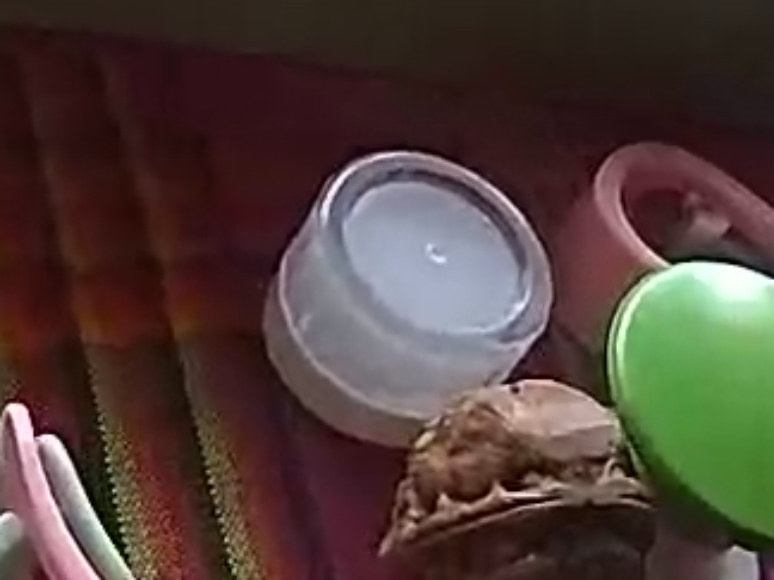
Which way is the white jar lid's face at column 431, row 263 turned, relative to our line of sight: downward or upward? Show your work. Normal (right, down, forward): (0.34, -0.57, -0.75)
Result: up
